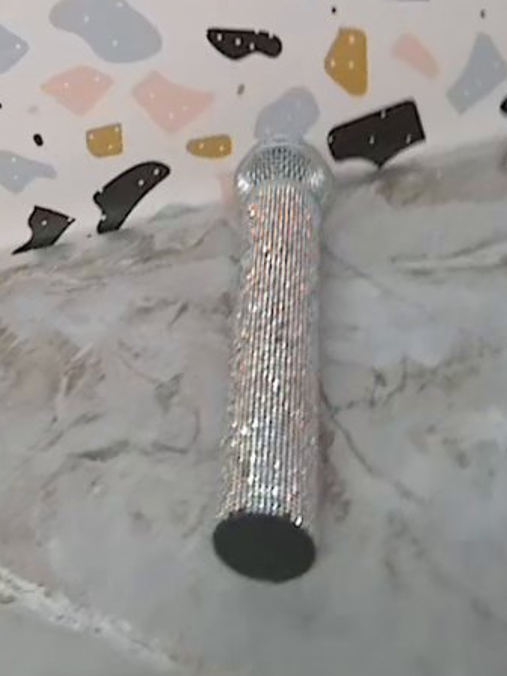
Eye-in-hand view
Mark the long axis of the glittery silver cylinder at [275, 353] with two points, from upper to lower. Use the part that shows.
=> [278, 140] and [272, 580]
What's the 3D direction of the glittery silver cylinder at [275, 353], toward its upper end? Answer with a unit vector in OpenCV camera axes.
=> [0.04, -0.70, 0.71]
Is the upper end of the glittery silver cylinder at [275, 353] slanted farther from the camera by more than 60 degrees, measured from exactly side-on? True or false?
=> false
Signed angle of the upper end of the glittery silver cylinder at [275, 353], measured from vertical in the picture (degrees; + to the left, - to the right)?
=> -1
